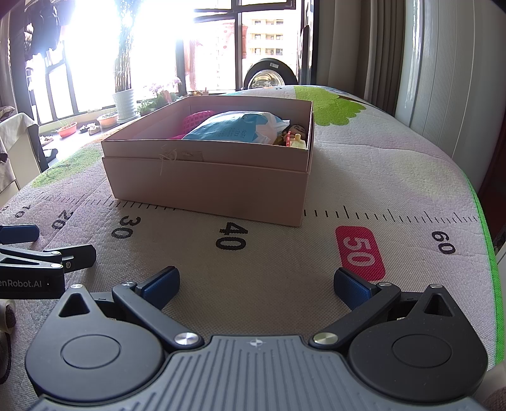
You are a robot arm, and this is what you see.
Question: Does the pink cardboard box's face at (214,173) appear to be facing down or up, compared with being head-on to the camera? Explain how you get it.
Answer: Normal (right, down, forward): (-0.23, 0.56, -0.80)
Result: down

